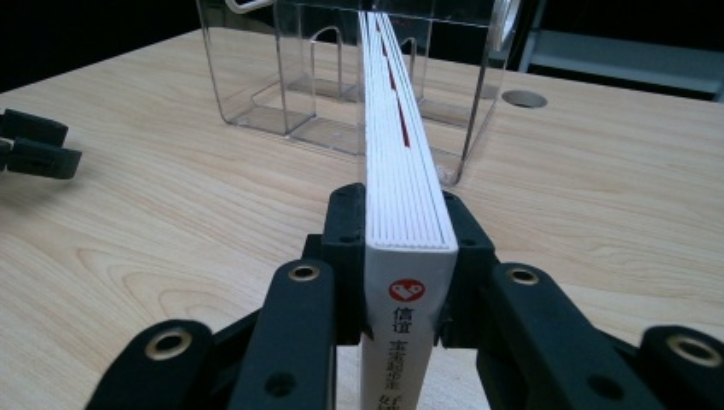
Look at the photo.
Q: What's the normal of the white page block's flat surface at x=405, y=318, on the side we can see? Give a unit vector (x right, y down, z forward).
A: [0.02, 0.54, -0.84]
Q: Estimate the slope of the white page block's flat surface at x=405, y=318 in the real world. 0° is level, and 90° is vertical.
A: 83 deg
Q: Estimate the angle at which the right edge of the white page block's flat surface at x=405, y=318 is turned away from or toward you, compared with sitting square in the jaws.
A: 1 deg away
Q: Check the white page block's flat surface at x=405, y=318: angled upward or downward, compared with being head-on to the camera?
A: down
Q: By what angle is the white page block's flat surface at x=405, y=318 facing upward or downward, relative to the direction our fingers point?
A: 15 deg down
